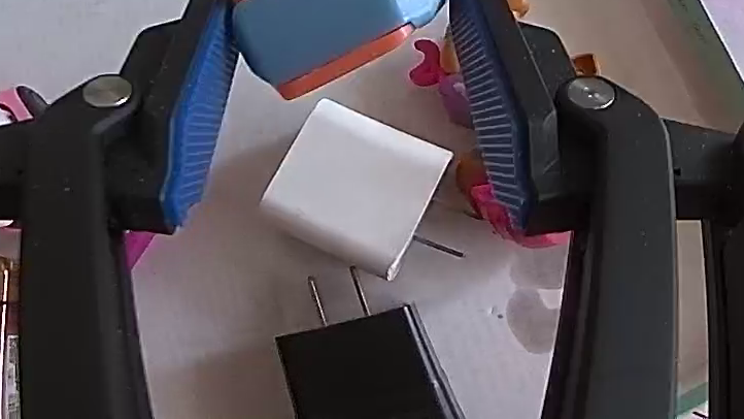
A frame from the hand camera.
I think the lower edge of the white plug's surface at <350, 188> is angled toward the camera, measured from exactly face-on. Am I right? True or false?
True
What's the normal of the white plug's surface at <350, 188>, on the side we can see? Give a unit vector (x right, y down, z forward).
(-0.08, -0.11, -0.99)
